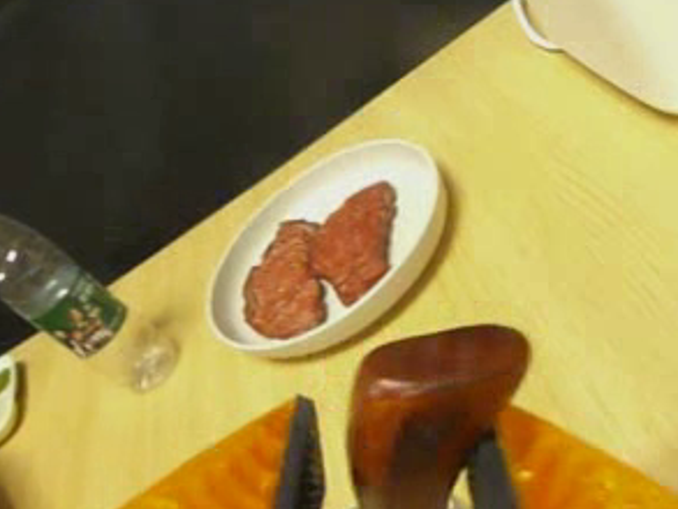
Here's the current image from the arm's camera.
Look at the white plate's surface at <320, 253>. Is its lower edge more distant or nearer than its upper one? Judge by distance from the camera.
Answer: Nearer.
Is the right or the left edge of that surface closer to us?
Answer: The right edge.
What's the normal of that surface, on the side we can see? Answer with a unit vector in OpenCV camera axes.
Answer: x=-0.60, y=-0.58, z=-0.55
